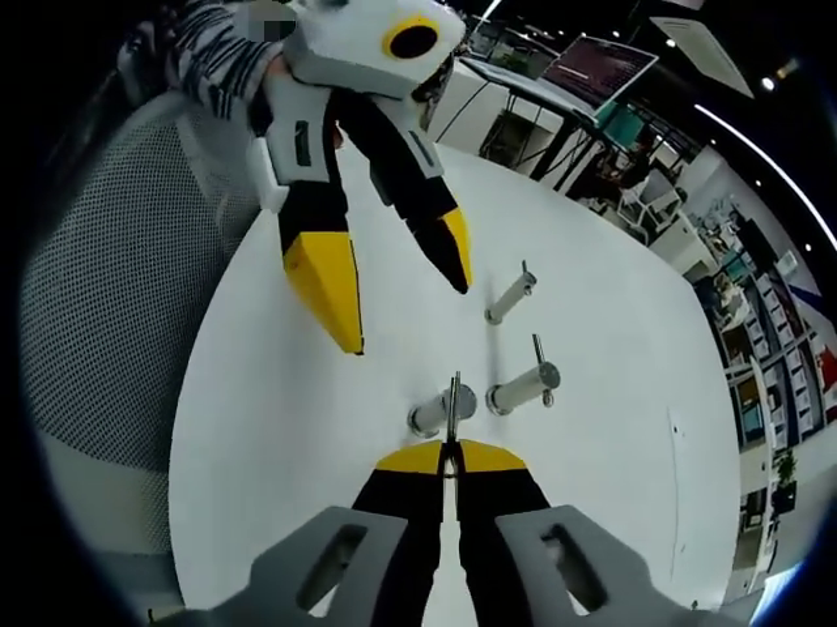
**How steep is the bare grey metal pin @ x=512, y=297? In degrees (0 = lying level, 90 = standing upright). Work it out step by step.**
Ends: lower x=488, y=321; upper x=535, y=272
Axis, upper to lower (right, down, forward): x=-0.29, y=0.51, z=0.81
Up: x=0.27, y=-0.50, z=-0.82
Result: 89°.

